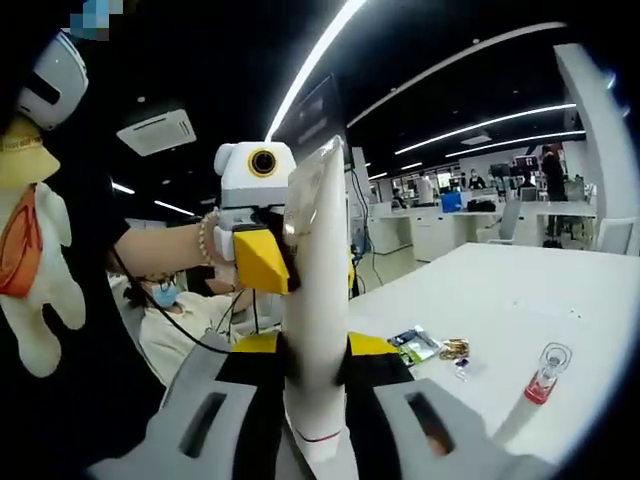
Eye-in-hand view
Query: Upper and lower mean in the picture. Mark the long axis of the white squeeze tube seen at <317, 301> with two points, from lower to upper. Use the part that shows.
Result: <312, 461> and <322, 136>
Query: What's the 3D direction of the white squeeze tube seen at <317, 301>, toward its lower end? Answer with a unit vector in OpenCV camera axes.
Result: (-0.03, 1.00, -0.02)
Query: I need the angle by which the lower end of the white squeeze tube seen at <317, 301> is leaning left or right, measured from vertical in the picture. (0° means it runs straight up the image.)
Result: Left by 2 deg.
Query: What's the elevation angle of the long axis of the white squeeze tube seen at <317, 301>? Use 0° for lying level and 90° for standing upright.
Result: 75 deg.
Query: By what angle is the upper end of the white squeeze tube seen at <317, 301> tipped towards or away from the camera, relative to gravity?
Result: Away by 8 deg.
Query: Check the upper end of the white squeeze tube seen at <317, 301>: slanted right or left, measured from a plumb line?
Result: Right.
